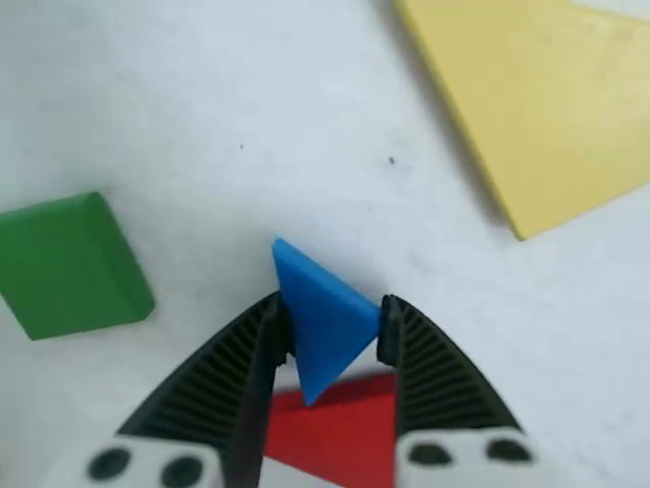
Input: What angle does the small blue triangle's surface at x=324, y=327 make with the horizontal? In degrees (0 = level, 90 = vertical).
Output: 13 deg
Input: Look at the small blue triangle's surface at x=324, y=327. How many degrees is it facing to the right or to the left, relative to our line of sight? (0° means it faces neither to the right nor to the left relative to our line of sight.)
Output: To the left by 20 deg
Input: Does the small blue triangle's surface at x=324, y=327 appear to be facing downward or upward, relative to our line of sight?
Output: Downward
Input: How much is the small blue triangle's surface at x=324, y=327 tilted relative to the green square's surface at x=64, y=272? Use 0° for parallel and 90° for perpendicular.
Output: 12 deg
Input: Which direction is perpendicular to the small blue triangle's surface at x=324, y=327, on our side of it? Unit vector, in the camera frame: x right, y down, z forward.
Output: [-0.29, 0.38, -0.88]
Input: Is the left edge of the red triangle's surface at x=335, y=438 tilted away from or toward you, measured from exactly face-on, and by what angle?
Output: Away from me by 4 deg
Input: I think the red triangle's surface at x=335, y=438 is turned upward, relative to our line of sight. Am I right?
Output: No
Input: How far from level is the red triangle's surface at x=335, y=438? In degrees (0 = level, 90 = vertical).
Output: 0 deg
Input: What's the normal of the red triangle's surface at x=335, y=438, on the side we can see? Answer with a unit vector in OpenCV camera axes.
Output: [-0.07, 0.44, -0.89]
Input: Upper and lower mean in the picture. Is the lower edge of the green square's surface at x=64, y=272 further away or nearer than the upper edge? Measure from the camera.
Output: Further away
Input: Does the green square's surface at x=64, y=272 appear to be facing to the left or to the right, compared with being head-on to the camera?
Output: To the left
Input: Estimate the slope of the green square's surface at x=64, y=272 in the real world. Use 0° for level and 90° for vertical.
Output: 1 deg
